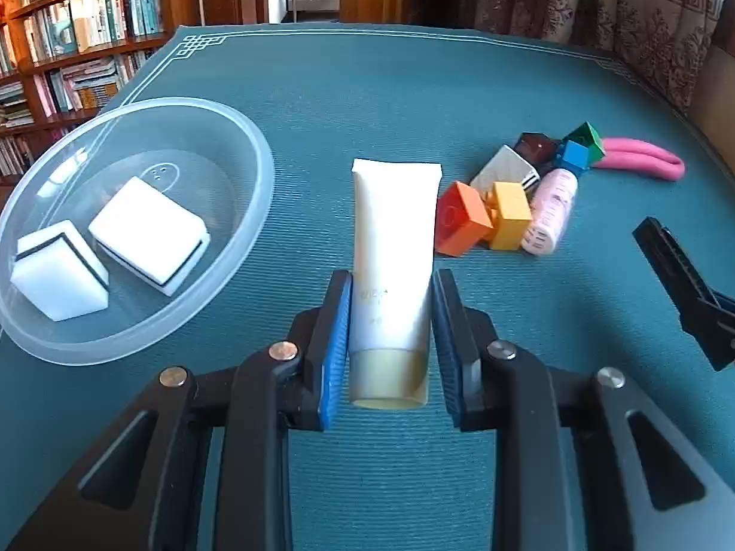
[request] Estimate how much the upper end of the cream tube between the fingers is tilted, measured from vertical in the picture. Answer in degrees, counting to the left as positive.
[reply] -3
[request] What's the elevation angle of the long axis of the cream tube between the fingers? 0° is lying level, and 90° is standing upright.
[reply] 20 degrees.
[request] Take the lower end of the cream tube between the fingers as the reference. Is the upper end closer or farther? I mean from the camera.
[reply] Farther.
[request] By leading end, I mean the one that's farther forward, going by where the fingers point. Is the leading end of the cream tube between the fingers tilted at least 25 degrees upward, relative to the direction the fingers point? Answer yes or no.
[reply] Yes.
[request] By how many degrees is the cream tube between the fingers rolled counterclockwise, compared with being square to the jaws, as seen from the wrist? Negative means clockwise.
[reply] -4
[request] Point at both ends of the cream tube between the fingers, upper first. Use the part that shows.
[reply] (x=400, y=161) and (x=386, y=409)
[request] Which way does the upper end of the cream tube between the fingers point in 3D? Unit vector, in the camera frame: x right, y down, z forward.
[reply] (0.08, -0.97, 0.22)
